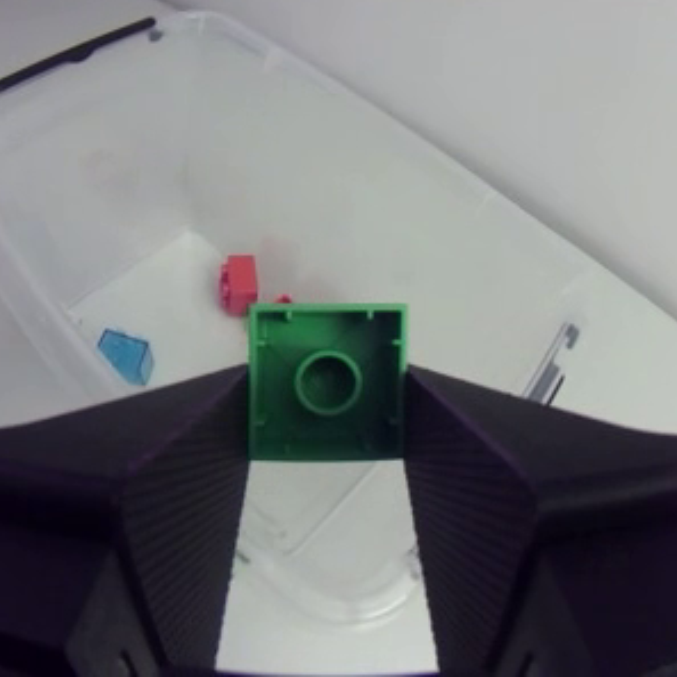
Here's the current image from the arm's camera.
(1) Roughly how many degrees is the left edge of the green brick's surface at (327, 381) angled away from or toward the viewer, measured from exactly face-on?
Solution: 3 deg toward
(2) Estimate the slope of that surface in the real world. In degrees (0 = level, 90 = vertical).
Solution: 28 deg
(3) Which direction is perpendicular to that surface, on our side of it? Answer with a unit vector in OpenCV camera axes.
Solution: (0.08, -0.01, -1.00)
